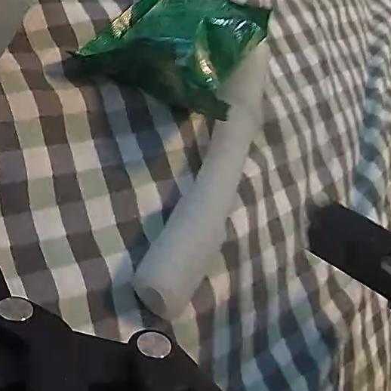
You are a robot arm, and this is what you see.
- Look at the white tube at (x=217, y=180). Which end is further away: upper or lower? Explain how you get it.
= Ends: lower (x=154, y=312); upper (x=259, y=39)
Axis, upper to lower (right, down, forward): x=-0.34, y=0.74, z=-0.58
Result: upper
